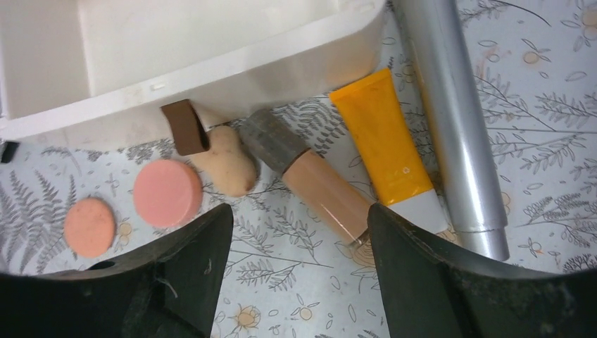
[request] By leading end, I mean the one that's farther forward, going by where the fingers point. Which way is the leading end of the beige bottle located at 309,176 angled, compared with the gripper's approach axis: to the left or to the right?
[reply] To the left
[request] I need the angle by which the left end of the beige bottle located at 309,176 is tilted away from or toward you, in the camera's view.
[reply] 8° away from me
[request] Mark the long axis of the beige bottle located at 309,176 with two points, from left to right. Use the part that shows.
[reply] 249,116 and 370,237
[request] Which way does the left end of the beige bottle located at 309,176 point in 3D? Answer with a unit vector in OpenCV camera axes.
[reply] (-0.70, -0.70, 0.17)
